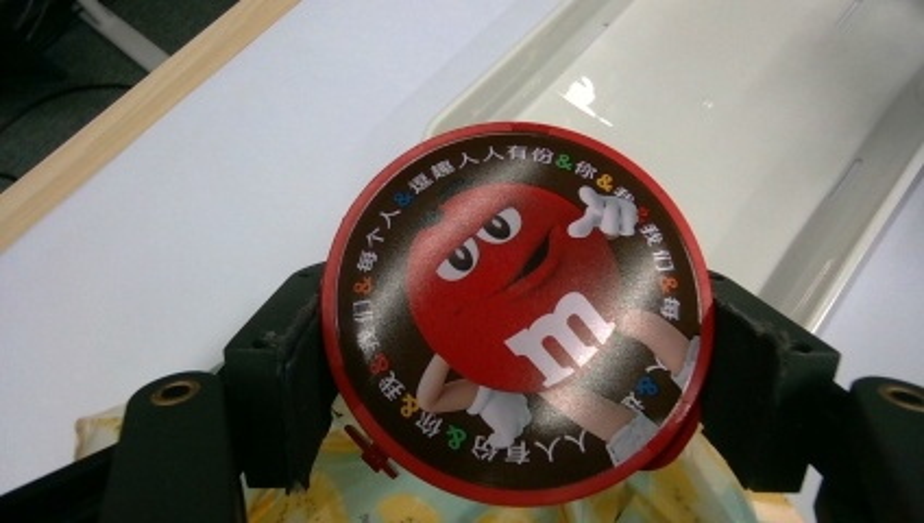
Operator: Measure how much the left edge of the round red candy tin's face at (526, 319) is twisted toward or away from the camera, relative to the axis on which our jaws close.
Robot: 0 deg.
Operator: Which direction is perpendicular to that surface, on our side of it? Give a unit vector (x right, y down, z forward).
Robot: x=0.00, y=-0.21, z=-0.98
